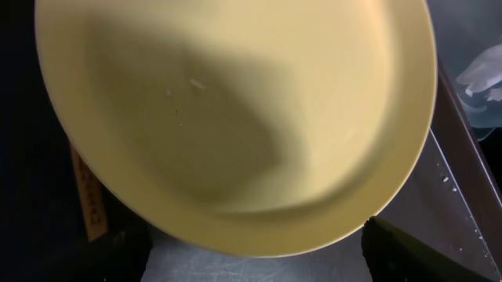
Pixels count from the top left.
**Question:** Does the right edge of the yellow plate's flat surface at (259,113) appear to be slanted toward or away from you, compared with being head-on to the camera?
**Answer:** away

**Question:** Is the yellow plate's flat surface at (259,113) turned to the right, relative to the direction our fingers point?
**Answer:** yes

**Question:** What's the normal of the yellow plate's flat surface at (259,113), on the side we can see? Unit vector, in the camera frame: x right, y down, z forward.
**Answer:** [0.28, -0.03, -0.96]

